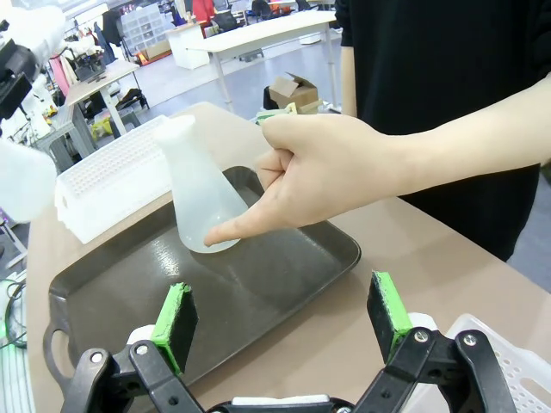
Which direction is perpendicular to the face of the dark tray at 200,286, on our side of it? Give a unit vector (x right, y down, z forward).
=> [-0.20, -0.73, -0.65]
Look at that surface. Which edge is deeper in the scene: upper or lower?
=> Upper.
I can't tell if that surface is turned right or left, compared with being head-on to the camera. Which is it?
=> Left.
